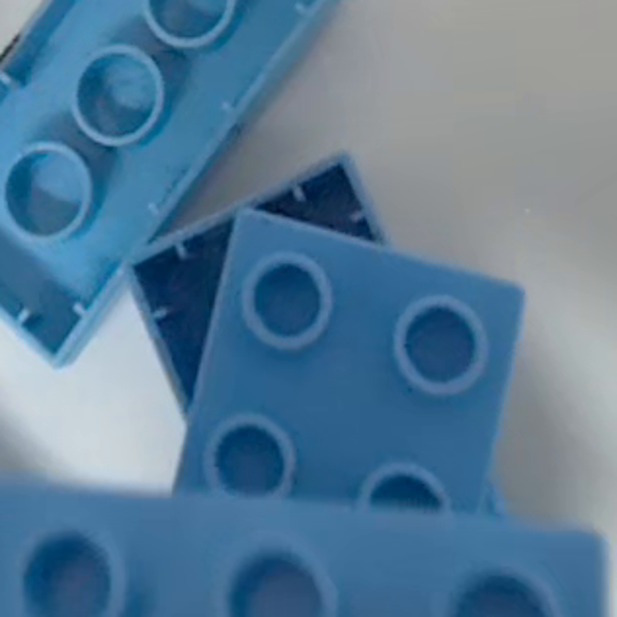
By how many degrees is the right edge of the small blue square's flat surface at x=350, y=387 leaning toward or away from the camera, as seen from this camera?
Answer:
toward the camera by 1°
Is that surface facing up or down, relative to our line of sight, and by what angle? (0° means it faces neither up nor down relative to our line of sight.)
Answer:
down by 3°
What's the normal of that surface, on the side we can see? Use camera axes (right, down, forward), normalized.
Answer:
[-0.05, 0.00, -1.00]
